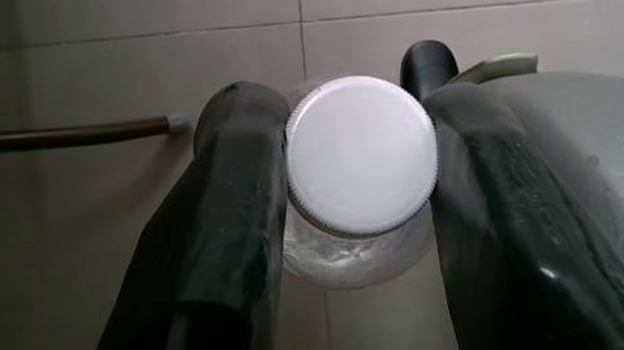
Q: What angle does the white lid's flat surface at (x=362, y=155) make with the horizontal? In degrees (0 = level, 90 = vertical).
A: 23 degrees
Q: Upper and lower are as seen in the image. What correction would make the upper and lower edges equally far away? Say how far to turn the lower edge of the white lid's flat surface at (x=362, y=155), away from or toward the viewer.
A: Turn it away from the viewer by 10 degrees
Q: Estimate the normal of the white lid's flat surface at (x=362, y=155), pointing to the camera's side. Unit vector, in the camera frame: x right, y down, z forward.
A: (-0.01, -0.14, -0.99)
